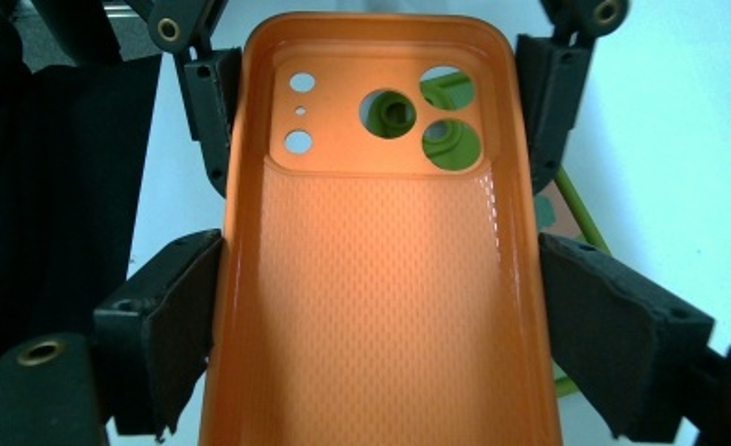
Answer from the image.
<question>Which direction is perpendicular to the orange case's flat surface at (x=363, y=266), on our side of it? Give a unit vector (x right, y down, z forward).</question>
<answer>[0.07, -0.29, -0.95]</answer>
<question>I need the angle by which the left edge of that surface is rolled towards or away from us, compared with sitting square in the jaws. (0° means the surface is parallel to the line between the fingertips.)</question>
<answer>0°</answer>
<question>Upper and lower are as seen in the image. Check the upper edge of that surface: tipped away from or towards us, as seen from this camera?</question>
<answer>away from us</answer>
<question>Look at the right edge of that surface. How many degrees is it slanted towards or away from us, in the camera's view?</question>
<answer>away from us by 4°</answer>
